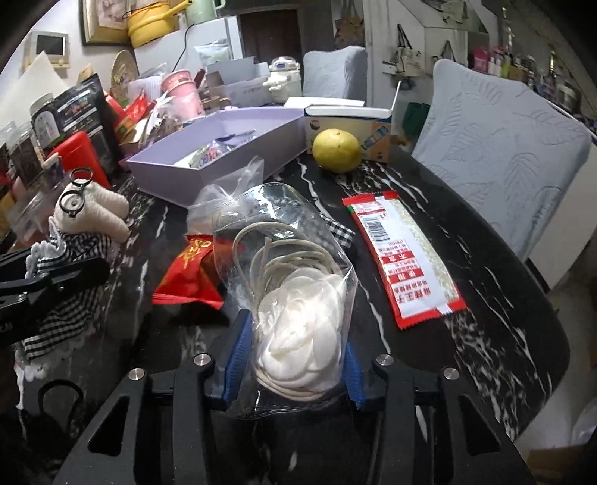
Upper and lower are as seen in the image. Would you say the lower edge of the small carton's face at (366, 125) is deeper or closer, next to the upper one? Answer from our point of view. Deeper
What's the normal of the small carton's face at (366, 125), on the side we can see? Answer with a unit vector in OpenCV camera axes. x=-0.29, y=0.67, z=-0.68
